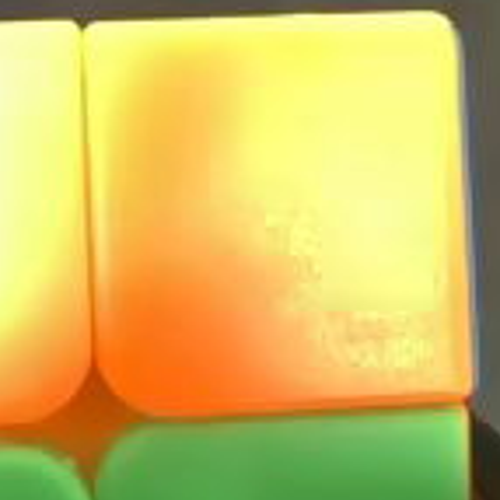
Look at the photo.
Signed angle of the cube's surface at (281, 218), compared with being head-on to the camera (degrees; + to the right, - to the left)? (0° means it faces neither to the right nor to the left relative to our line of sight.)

12

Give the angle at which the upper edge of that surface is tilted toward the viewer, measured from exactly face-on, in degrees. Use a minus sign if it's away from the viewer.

2

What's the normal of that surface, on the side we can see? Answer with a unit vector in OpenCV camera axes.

(0.18, 0.06, -0.98)

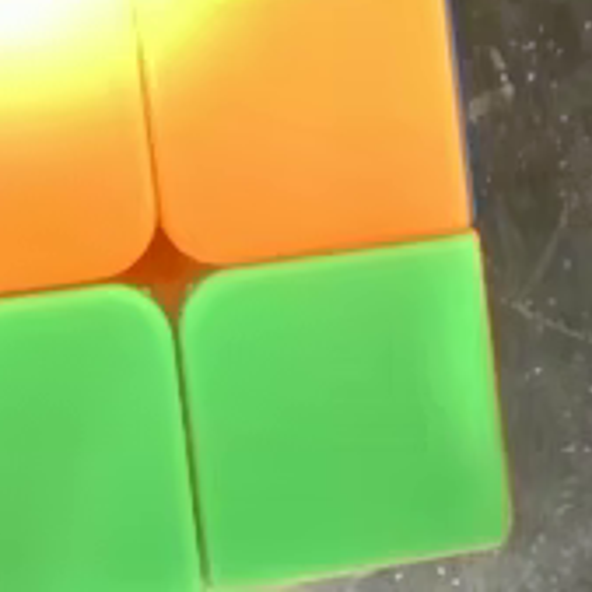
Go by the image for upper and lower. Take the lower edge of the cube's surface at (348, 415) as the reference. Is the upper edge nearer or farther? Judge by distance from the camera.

nearer

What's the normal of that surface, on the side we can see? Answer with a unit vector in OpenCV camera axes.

(0.28, 0.24, -0.93)

